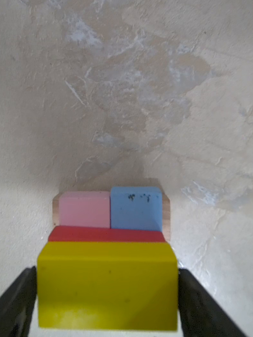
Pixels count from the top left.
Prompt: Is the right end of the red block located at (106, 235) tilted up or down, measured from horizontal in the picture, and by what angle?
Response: 2° down

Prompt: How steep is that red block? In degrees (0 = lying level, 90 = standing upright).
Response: 2°

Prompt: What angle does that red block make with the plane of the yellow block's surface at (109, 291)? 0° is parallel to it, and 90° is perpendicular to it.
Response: 1°

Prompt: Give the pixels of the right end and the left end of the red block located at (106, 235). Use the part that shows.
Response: (165, 237) and (48, 233)

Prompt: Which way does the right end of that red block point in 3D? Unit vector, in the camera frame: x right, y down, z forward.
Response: x=1.00, y=0.02, z=0.07

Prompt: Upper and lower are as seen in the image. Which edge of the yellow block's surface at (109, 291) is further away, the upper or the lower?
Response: the lower edge

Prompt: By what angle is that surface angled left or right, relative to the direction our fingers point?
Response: 3° left

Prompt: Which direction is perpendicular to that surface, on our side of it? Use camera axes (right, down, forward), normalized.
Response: x=0.05, y=0.12, z=-0.99

